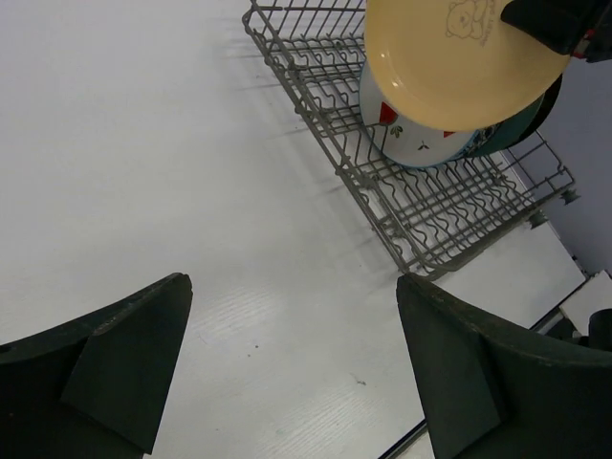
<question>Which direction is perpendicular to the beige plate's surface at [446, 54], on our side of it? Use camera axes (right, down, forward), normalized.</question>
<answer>[-0.60, 0.32, -0.74]</answer>
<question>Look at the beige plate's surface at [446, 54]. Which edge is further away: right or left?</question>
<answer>the left edge</answer>
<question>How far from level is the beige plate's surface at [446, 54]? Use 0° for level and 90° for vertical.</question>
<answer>77 degrees</answer>
